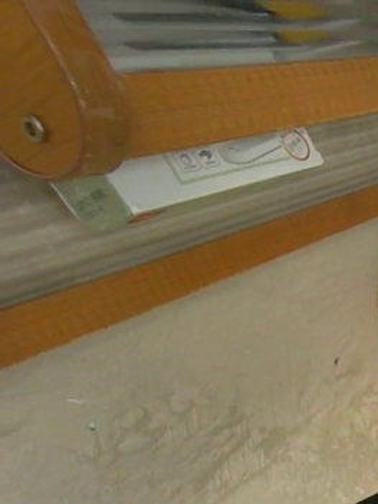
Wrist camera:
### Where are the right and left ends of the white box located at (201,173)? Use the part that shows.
(314,141) and (69,209)

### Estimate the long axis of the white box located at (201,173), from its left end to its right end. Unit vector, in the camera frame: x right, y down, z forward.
(0.75, -0.38, 0.54)

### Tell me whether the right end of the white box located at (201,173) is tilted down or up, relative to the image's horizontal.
up

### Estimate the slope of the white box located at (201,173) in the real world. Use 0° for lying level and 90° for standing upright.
2°

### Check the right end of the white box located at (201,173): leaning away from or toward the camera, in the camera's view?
away

